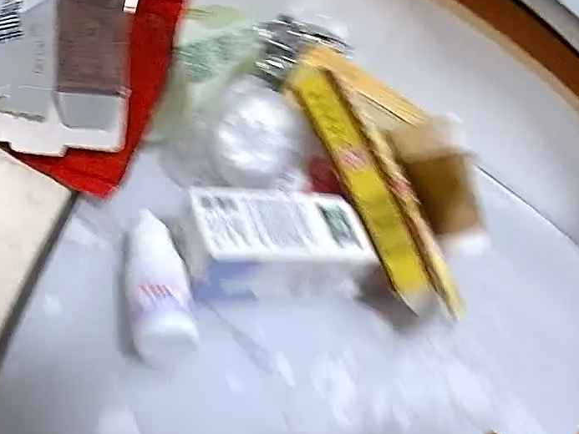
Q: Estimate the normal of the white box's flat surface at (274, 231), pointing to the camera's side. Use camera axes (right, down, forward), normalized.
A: x=0.45, y=-0.61, z=-0.65
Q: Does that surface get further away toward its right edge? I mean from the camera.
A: yep
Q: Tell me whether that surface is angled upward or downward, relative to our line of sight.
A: upward
